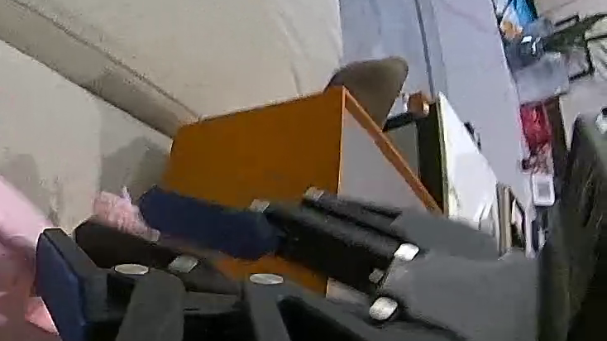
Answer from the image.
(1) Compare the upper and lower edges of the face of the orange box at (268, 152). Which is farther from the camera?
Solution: upper
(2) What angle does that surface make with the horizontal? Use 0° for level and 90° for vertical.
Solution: 88°
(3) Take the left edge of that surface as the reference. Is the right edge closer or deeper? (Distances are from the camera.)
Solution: closer
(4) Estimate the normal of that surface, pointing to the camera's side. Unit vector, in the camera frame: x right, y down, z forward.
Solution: x=-0.46, y=-0.44, z=-0.77
